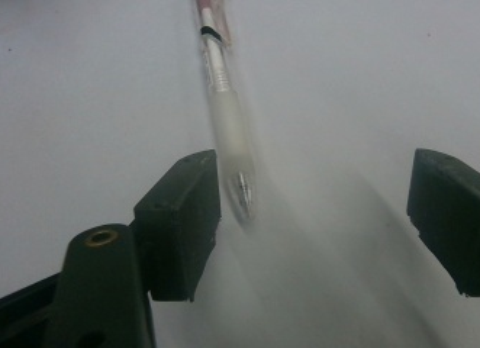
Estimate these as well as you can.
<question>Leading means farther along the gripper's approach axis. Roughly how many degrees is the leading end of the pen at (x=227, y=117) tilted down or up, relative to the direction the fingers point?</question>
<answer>46 degrees up</answer>
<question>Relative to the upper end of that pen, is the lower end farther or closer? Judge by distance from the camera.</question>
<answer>closer</answer>
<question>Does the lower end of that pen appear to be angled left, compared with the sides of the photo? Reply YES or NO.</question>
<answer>NO</answer>
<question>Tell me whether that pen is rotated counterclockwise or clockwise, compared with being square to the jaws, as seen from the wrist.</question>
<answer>counterclockwise</answer>
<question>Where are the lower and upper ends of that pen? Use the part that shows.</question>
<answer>(x=246, y=220) and (x=206, y=0)</answer>
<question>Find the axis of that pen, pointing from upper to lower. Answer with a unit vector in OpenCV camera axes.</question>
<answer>[0.16, 0.88, -0.46]</answer>
